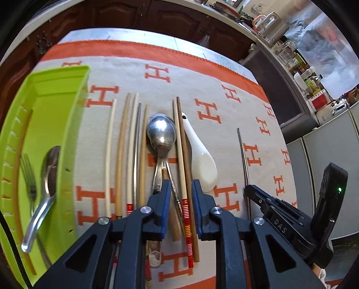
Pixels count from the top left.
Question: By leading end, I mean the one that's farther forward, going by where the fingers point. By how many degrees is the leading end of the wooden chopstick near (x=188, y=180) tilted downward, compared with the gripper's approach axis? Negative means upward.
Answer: -55

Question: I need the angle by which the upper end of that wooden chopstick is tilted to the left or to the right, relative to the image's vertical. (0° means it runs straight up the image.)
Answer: 7 degrees left

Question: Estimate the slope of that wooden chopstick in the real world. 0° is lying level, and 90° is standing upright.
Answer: 0 degrees

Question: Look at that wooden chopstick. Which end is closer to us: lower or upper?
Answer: lower

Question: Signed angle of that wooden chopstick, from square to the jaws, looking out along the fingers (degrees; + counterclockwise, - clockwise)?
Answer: 7

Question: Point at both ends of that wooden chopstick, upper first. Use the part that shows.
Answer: (x=177, y=96) and (x=196, y=262)

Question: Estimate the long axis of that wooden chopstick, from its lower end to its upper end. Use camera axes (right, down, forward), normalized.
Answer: x=-0.10, y=-0.93, z=0.36

